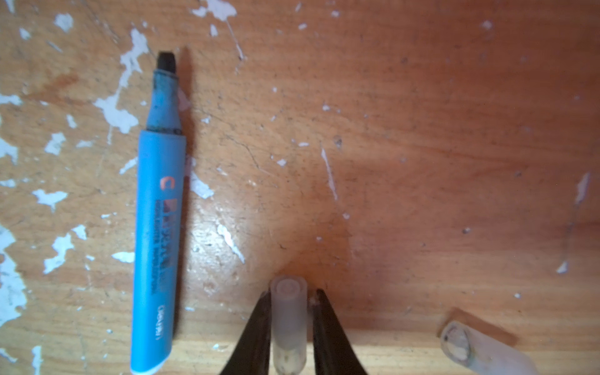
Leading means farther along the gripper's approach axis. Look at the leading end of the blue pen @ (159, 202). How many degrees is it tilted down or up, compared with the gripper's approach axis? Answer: Up by 72°
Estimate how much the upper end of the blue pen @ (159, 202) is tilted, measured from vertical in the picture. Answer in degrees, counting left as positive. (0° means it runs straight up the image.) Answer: -3
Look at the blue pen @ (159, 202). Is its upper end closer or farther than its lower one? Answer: Closer
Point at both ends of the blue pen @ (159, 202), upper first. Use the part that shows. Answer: (166, 51) and (151, 374)
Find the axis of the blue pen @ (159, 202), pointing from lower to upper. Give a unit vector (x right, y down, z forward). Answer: [0.15, -0.97, -0.18]
